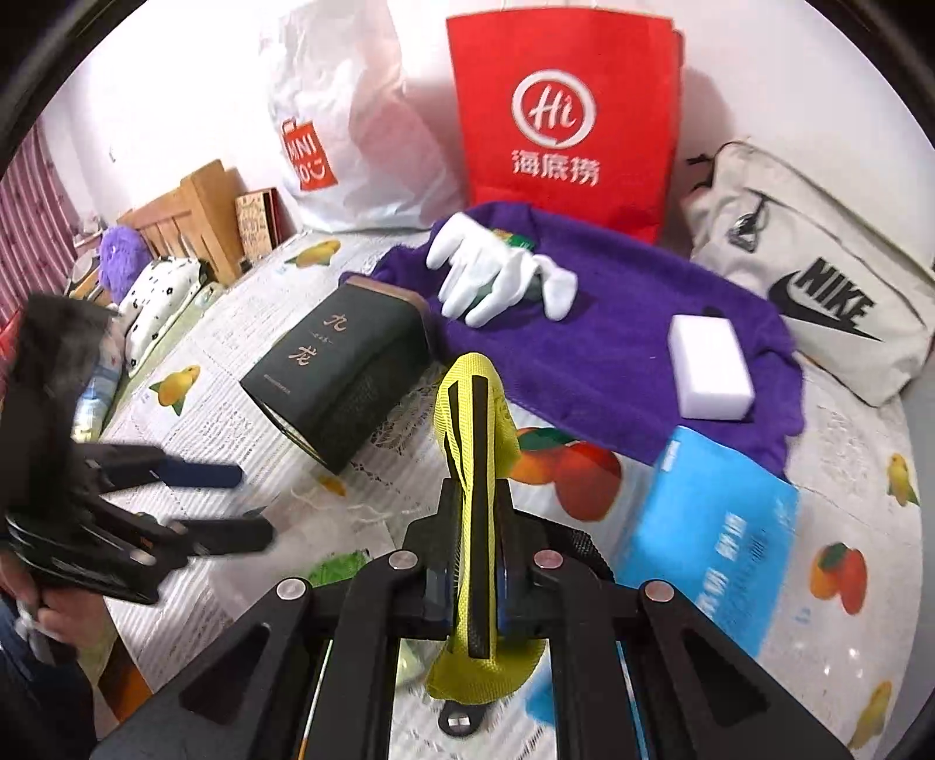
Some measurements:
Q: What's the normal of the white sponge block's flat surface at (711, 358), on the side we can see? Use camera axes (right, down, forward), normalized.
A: x=-0.26, y=-0.64, z=-0.73
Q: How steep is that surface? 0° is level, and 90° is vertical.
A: 10°.
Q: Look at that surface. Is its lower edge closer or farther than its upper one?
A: Closer.
